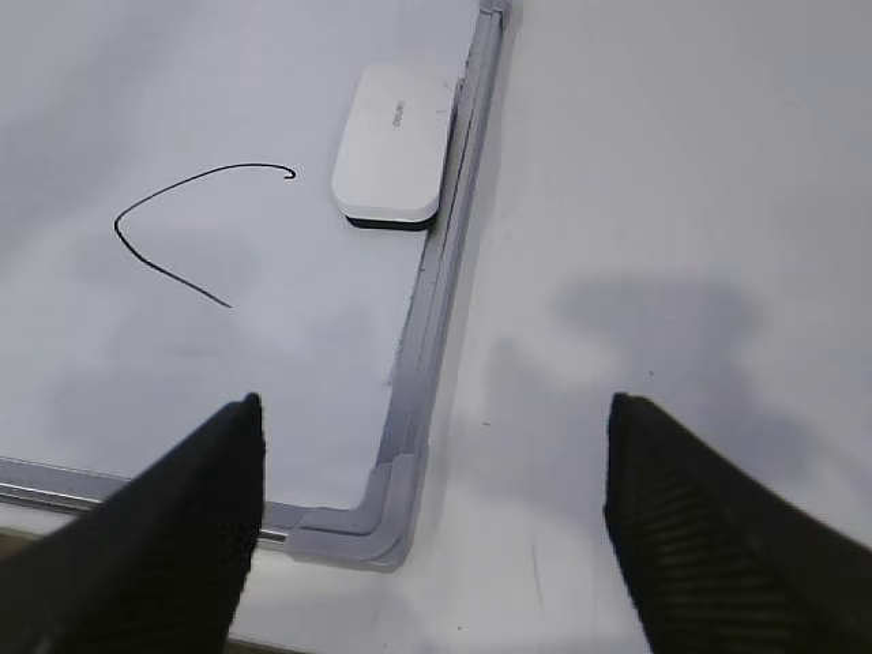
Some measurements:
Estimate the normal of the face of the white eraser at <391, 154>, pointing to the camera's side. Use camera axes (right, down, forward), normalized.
[-0.06, -0.49, -0.87]
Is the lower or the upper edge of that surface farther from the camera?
upper
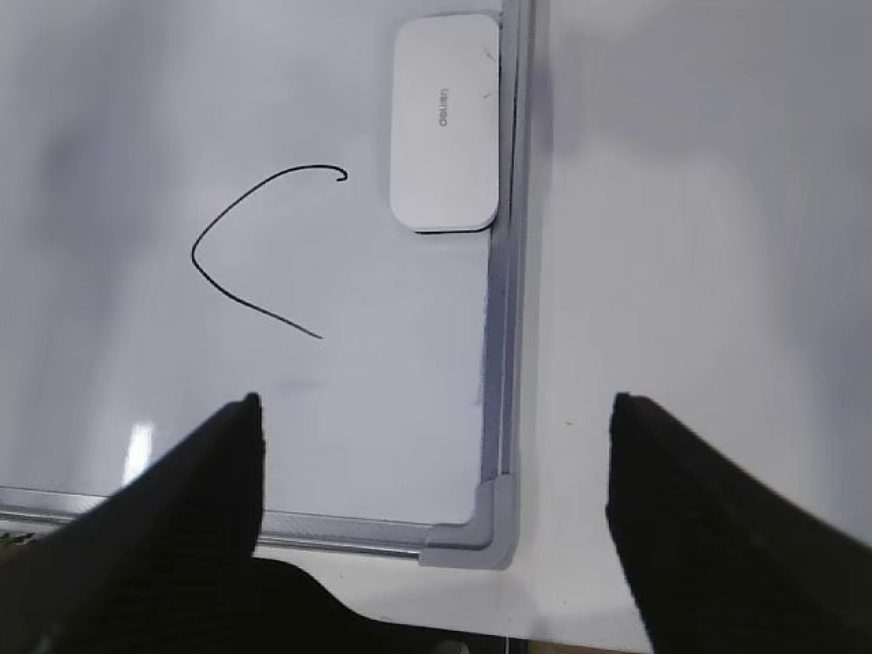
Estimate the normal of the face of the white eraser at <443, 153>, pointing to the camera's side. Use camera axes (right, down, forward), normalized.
[-0.17, -0.13, -0.98]
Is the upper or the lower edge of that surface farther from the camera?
upper
